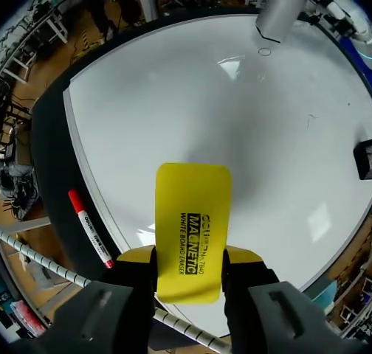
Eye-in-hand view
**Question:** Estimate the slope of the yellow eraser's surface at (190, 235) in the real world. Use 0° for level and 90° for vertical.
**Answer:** 4 degrees

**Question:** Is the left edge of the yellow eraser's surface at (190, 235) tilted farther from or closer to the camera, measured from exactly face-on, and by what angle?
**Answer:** 2 degrees closer to the camera

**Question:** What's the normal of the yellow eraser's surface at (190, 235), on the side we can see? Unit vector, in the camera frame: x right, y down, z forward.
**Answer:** [0.01, -0.09, -1.00]

